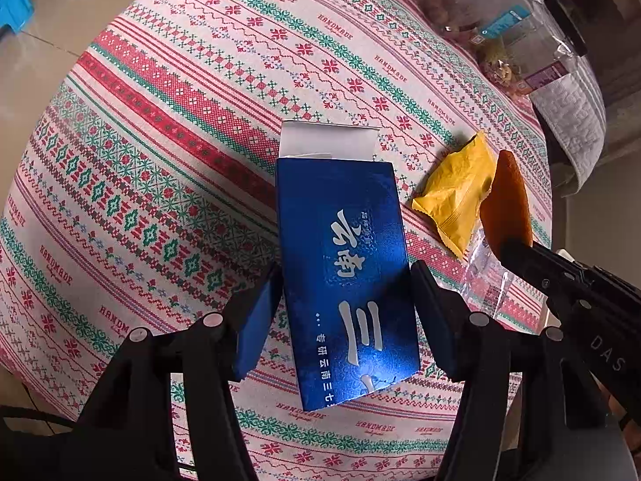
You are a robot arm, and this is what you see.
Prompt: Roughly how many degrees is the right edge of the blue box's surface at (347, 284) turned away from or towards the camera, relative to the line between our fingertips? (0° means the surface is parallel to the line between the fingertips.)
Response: 18° away.

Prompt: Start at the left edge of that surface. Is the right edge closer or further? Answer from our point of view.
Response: Further.

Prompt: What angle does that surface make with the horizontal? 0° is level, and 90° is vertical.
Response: 7°.

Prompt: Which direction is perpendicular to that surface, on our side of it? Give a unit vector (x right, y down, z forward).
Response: [0.24, -0.14, -0.96]

